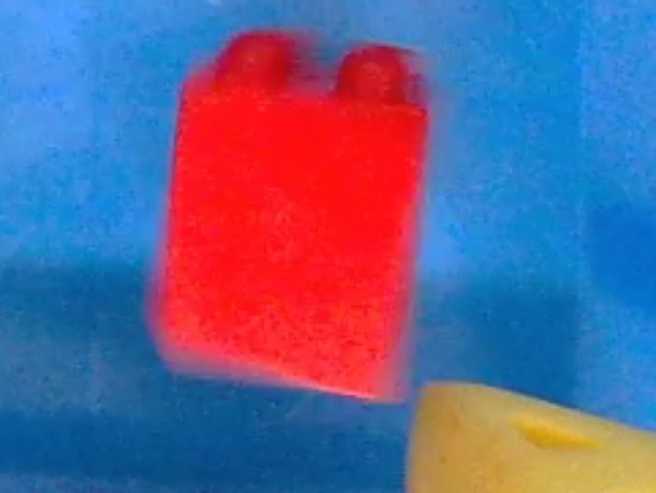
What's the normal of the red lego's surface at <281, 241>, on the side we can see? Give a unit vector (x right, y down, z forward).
[0.00, 0.28, -0.96]
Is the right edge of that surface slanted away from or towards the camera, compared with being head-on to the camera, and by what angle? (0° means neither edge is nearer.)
towards by 2°
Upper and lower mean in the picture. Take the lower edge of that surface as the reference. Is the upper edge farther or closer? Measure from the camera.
closer
